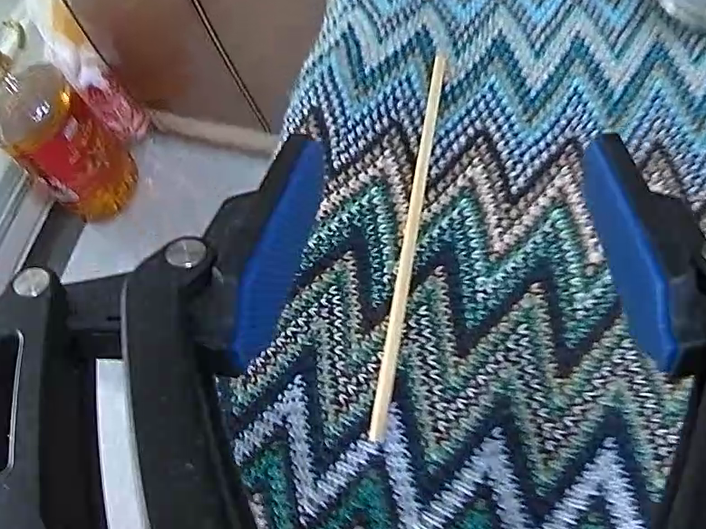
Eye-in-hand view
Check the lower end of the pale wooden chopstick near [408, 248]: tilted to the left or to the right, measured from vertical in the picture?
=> To the left.
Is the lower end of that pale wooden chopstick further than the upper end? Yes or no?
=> No.
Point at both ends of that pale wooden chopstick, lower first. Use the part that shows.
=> [376, 442] and [441, 51]
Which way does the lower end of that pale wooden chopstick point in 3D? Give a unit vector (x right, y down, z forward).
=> (-0.21, 0.94, -0.27)
